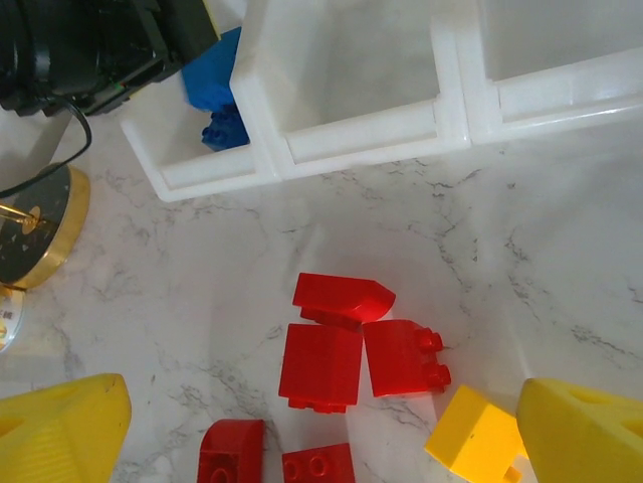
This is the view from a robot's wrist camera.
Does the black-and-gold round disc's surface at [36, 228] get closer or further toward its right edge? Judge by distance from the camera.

Closer

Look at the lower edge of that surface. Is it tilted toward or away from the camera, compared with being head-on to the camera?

Toward

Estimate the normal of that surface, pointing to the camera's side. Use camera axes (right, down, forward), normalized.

(-0.48, -0.34, -0.81)

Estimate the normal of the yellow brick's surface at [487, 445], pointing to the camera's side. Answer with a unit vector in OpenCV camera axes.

(0.16, 0.07, -0.98)

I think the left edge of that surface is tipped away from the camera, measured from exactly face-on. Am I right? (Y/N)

N

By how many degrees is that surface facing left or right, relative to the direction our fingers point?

Right by 10 degrees

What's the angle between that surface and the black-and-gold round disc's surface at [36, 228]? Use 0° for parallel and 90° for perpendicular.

46 degrees

